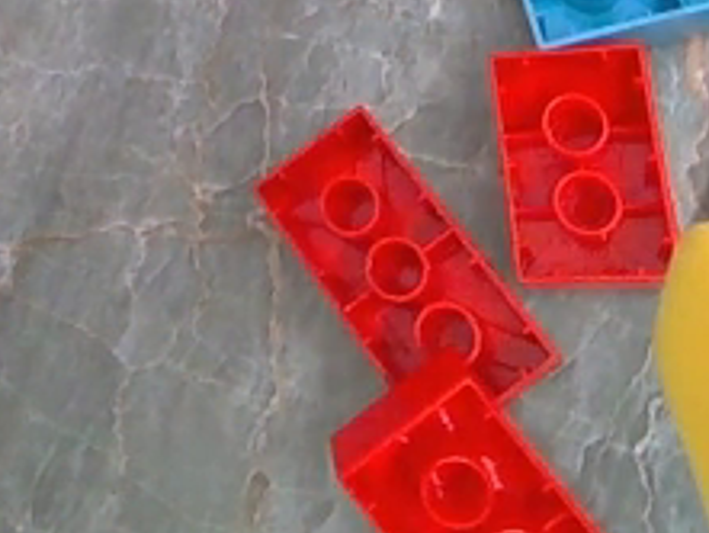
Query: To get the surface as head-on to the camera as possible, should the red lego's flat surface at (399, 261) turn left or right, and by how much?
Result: Turn it 4 degrees right.
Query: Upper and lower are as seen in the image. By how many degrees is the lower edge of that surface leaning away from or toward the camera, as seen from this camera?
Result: 4 degrees toward the camera.
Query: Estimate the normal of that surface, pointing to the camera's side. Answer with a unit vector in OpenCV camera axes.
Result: x=-0.10, y=-0.07, z=-0.99
